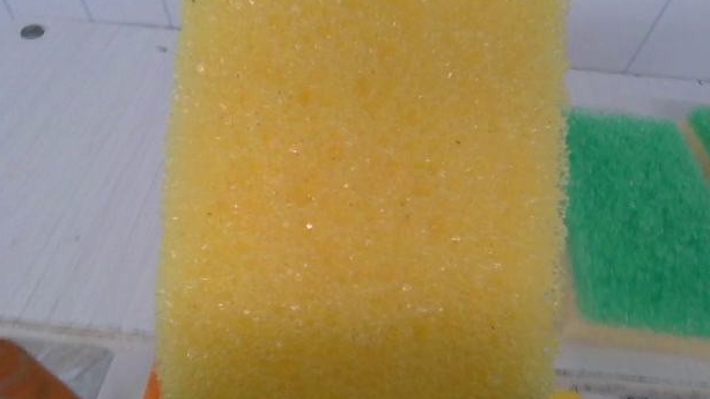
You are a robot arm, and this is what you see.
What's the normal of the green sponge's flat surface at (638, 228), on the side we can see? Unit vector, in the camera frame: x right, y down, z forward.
[0.08, -0.66, -0.75]
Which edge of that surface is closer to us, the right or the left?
Left
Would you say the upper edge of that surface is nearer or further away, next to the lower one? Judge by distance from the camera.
Further away
